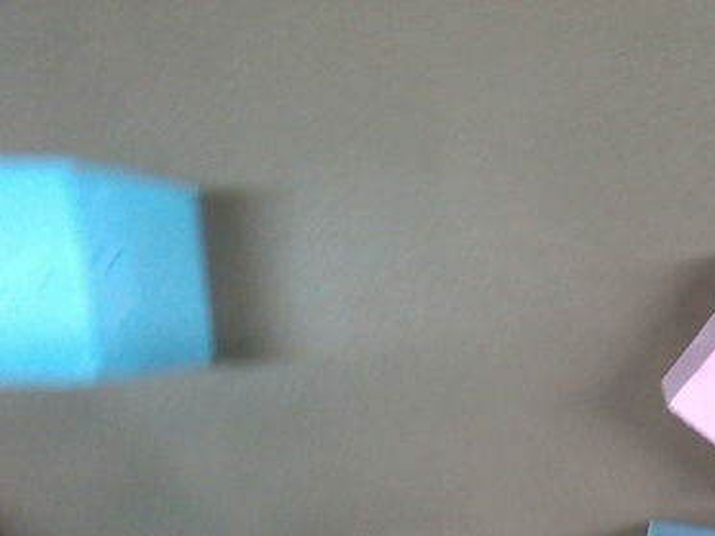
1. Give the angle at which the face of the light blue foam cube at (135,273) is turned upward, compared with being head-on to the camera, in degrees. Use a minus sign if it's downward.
6
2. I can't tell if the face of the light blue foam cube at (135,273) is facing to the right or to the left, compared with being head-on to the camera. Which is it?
right
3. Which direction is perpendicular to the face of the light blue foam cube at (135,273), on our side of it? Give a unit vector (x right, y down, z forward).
x=0.92, y=-0.04, z=-0.38
